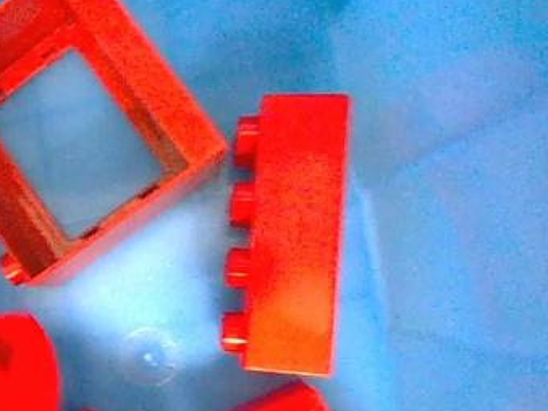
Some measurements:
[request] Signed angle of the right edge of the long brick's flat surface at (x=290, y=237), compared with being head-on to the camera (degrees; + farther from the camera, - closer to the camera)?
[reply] 5
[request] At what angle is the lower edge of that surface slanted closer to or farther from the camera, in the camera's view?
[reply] 4 deg closer
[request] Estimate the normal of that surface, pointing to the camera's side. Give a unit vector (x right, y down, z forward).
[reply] x=0.05, y=-0.12, z=-0.99
